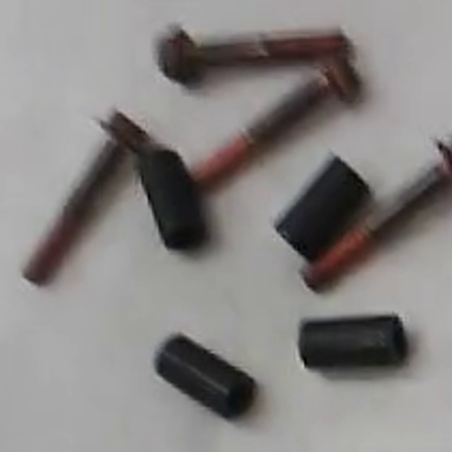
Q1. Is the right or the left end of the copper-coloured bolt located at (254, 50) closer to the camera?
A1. Right.

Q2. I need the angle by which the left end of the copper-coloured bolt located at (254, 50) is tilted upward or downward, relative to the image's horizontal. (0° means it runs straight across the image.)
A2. 6° down.

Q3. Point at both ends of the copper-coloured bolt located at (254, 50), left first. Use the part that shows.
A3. (158, 60) and (350, 40)

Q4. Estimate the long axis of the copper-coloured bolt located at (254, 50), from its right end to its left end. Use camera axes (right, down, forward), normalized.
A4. [-0.87, 0.05, 0.48]

